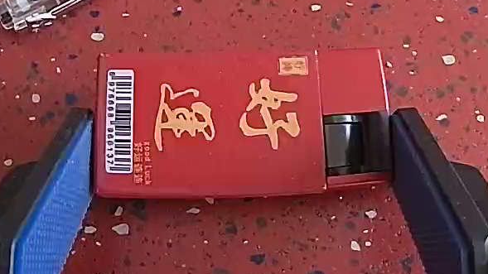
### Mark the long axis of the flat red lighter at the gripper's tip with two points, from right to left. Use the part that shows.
(389, 116) and (92, 129)

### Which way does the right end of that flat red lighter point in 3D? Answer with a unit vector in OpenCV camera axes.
(1.00, -0.05, 0.02)

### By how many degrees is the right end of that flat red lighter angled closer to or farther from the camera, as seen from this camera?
farther from the camera by 1°

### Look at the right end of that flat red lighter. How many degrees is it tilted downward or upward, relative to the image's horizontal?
upward by 3°

